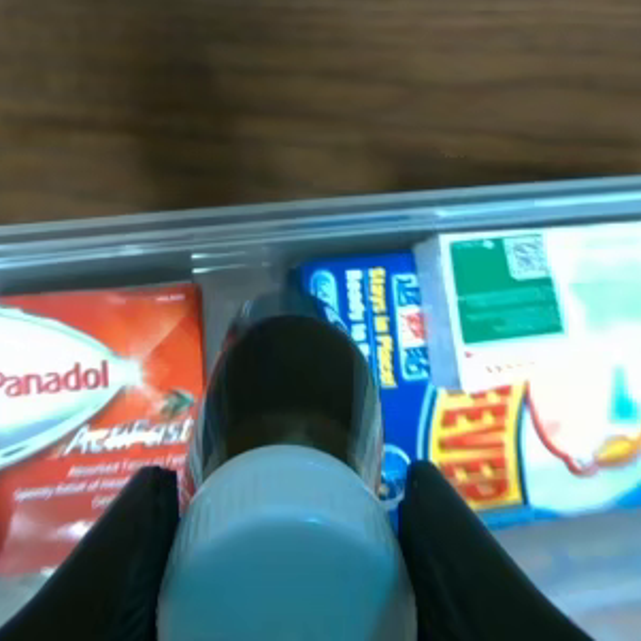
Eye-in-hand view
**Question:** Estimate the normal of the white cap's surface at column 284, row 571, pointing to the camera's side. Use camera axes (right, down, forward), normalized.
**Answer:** x=0.08, y=0.18, z=-0.98

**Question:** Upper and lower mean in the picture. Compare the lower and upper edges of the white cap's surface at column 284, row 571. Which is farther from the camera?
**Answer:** The lower edge.

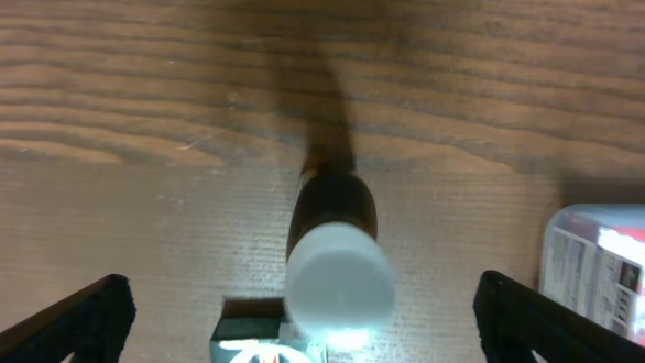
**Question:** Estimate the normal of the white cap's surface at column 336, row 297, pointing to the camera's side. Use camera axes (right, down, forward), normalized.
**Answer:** x=-0.05, y=0.02, z=-1.00

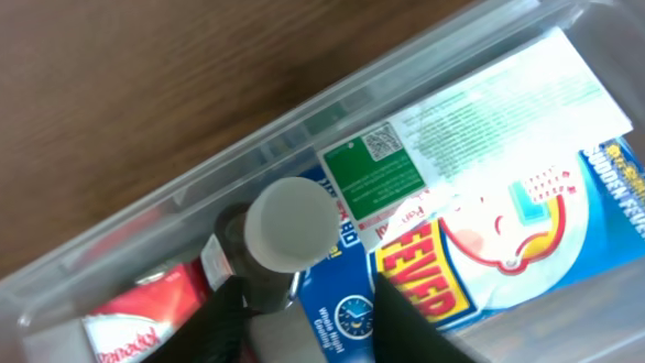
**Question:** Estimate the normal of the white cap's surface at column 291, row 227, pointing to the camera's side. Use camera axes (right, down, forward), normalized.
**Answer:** x=0.05, y=-0.10, z=-0.99

